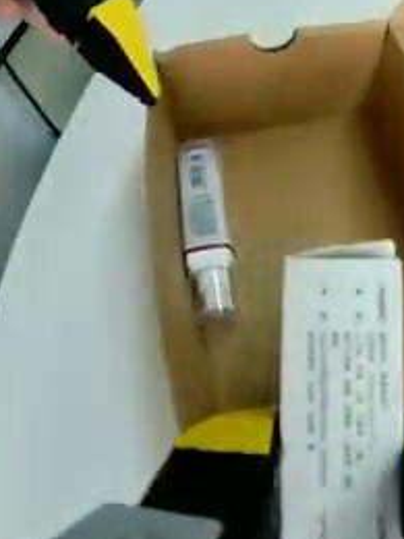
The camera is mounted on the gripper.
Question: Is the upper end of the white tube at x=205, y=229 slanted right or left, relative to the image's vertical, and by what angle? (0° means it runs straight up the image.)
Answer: 6 degrees left.

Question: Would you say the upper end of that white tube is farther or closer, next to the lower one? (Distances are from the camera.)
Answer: Farther.

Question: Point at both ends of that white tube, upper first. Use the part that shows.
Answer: x=198, y=140 and x=216, y=318

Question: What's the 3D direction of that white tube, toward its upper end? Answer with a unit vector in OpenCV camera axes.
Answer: x=-0.10, y=-0.95, z=0.30

